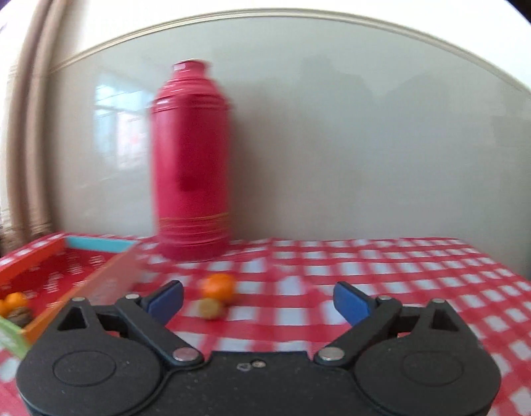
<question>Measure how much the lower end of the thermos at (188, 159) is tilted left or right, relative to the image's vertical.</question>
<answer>3 deg right</answer>
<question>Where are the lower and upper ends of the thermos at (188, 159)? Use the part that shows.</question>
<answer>(197, 261) and (187, 59)</answer>
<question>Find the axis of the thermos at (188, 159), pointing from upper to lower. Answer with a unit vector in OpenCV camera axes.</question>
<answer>x=0.01, y=0.98, z=0.22</answer>
